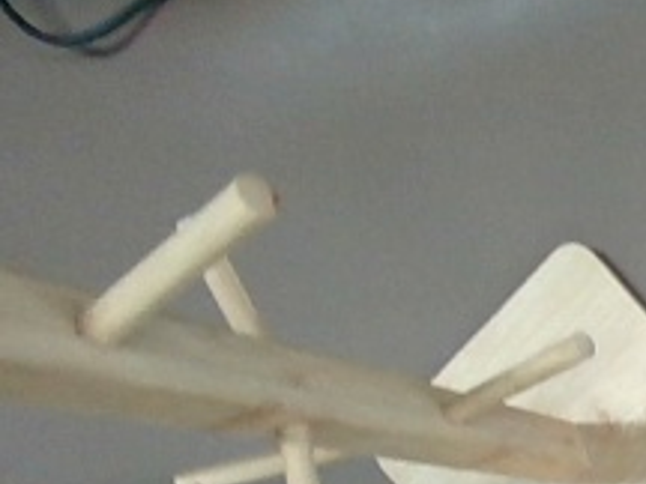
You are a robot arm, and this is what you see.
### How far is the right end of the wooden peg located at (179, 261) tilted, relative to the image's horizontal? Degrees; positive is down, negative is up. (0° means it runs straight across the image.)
-40

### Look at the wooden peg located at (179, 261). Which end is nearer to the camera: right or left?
Right

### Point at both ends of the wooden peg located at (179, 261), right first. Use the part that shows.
(268, 187) and (87, 337)

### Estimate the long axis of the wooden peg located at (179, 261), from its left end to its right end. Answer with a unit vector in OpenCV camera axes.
x=0.54, y=-0.45, z=-0.71

